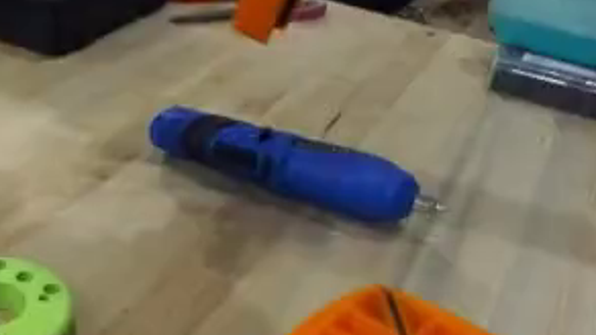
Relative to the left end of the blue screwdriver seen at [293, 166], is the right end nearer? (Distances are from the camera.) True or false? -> True
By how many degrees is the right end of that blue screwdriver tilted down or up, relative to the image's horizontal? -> Down by 17°
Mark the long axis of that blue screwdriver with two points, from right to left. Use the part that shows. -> [439, 210] and [151, 123]
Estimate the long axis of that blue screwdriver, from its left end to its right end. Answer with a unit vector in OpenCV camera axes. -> [0.92, 0.29, -0.25]
